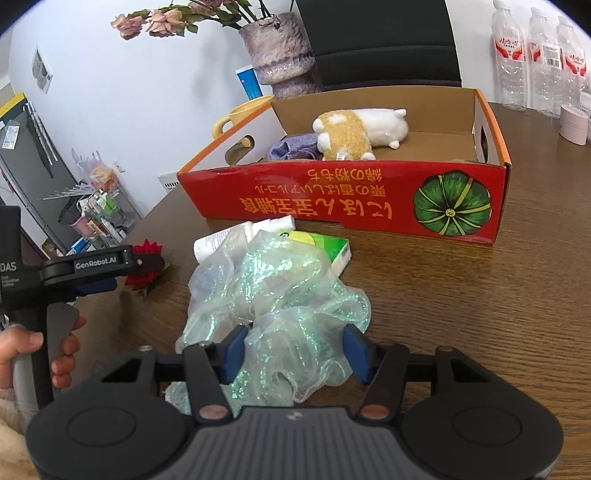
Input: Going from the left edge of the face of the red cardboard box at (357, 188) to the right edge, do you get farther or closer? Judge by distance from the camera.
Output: Closer.
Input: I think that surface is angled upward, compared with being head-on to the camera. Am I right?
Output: No.
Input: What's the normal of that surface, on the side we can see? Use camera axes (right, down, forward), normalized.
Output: (-0.43, 0.72, -0.54)
